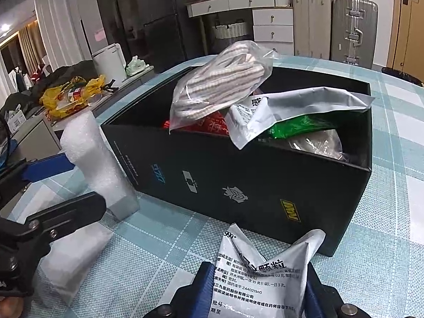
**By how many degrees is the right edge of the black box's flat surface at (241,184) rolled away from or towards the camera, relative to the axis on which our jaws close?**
towards by 23 deg

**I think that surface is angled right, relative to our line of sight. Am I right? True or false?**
false

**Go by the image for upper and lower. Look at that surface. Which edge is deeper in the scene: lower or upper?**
lower

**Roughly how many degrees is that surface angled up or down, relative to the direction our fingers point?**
down by 40 deg

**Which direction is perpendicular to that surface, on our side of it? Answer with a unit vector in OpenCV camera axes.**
(-0.51, 0.61, -0.61)

